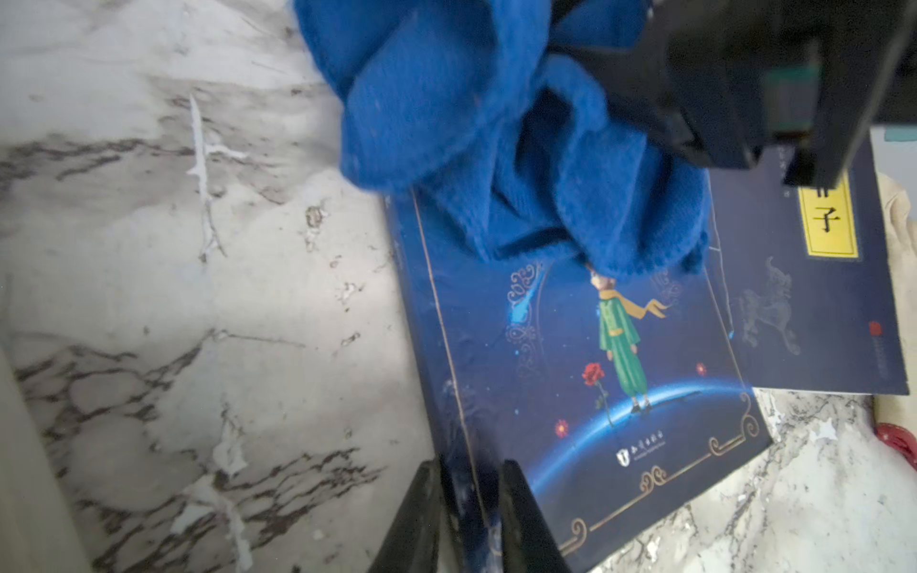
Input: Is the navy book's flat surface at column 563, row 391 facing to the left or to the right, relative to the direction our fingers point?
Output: Right
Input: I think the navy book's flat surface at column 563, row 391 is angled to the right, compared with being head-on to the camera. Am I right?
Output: Yes
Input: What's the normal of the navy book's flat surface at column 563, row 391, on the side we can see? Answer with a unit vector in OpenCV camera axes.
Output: (0.37, -0.17, -0.91)
